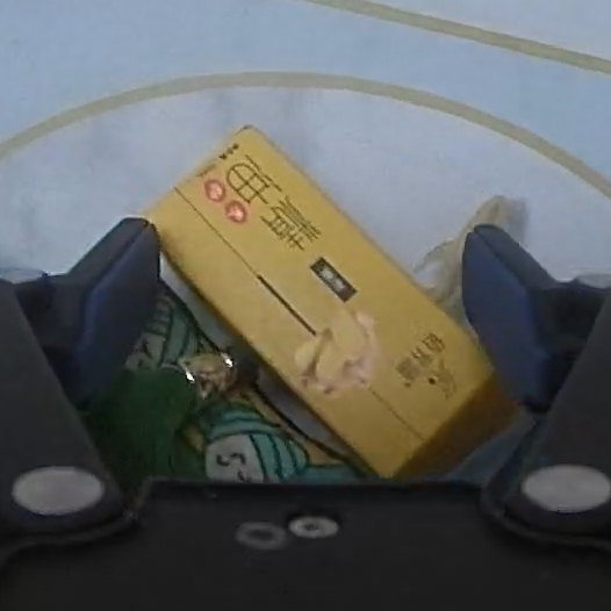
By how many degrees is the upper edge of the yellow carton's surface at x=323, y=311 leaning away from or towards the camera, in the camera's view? away by 9 deg
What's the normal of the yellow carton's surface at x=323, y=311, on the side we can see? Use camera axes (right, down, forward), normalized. (-0.07, -0.17, -0.98)
